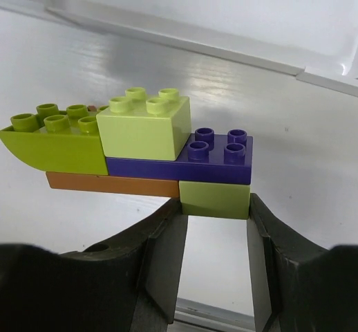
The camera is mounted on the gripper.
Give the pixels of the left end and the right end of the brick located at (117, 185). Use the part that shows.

(45, 180) and (179, 189)

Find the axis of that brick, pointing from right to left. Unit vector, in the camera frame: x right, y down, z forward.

(-0.97, -0.06, 0.25)

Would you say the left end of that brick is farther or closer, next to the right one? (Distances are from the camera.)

farther

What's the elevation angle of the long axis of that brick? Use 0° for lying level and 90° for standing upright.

1°

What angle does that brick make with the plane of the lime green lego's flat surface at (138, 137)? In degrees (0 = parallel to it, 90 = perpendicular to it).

1°

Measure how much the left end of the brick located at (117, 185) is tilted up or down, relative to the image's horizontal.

up by 4°

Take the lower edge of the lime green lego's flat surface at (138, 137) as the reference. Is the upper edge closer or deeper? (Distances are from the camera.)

closer

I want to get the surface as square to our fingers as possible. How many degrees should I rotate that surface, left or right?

turn it right by 5°

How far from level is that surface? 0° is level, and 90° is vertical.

16°

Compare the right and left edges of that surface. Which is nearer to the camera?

right

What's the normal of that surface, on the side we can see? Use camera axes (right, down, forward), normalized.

(-0.24, 0.49, -0.84)

